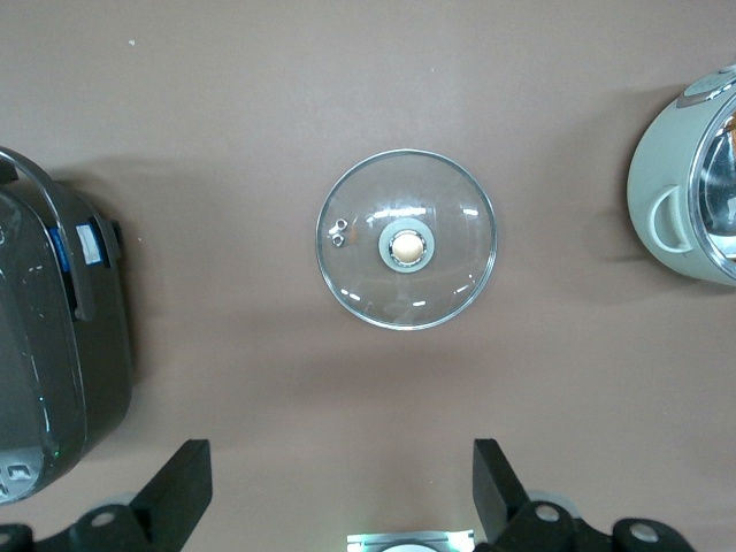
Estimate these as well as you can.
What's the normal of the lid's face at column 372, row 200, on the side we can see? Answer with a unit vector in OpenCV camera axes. (-0.01, 0.16, -0.99)
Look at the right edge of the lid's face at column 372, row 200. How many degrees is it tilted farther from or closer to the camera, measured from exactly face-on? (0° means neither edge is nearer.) 0°
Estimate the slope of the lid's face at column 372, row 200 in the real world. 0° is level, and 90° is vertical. 0°
